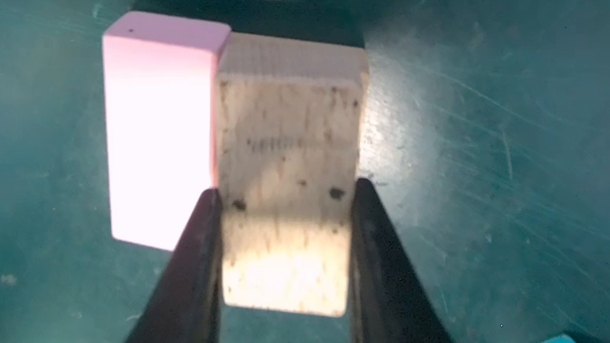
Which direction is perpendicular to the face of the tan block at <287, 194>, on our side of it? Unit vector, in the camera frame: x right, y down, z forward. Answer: (0.02, 0.57, -0.82)
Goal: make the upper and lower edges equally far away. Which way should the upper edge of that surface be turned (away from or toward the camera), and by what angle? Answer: turn it 37° away from the camera
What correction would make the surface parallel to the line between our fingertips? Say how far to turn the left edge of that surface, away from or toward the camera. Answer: turn it 4° toward the camera
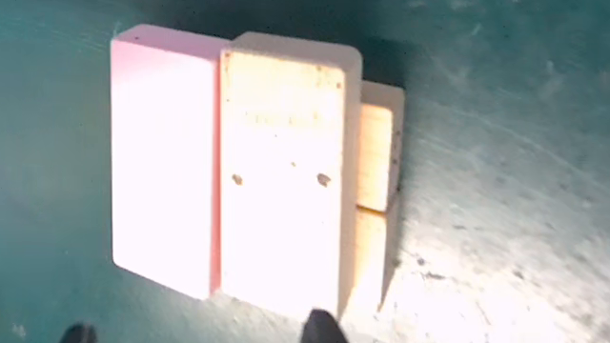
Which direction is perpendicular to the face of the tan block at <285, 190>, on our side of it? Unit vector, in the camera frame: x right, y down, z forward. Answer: (-0.35, 0.41, -0.84)
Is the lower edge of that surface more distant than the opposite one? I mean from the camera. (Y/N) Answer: Y
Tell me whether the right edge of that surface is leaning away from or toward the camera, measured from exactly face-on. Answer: toward
